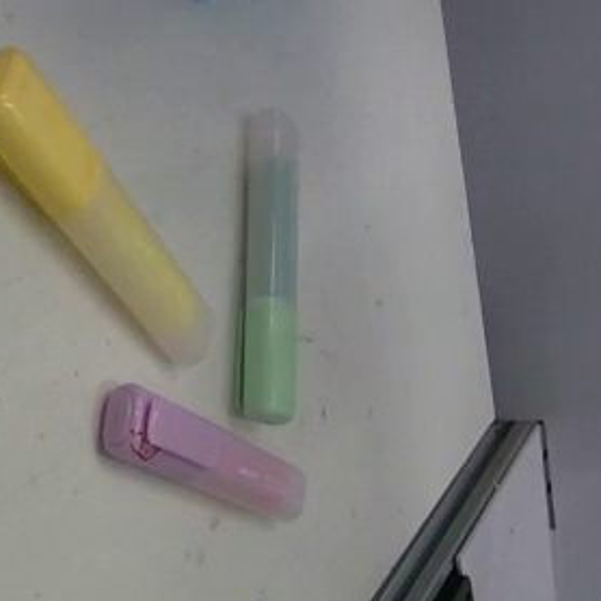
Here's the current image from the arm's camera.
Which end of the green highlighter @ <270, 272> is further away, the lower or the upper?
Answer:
the upper end
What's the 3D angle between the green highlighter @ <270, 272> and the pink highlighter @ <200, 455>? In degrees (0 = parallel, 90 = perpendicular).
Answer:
82 degrees
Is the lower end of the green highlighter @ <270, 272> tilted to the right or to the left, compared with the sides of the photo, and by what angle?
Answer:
0 degrees
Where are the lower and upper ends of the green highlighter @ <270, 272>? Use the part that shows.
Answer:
<269, 422> and <272, 108>
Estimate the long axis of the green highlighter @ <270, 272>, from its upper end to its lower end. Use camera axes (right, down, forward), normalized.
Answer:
[0.03, 0.95, -0.30]
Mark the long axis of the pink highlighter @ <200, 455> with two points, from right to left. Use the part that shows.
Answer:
<304, 504> and <101, 409>
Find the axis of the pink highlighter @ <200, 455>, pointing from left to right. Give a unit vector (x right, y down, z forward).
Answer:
[0.44, 0.38, 0.81]
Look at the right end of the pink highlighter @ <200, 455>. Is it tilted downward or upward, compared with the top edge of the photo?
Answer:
downward
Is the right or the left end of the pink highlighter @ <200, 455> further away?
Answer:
the right end
